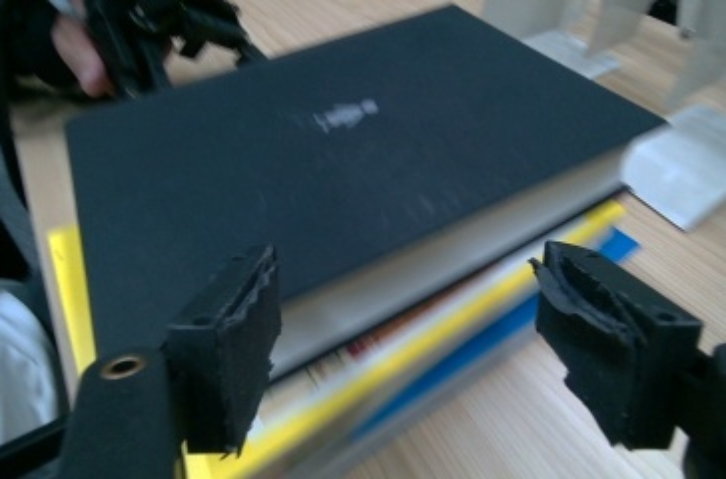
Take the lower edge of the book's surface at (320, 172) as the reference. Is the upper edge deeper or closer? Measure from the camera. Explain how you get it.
Normal (right, down, forward): [-0.03, -0.63, -0.78]
Result: deeper
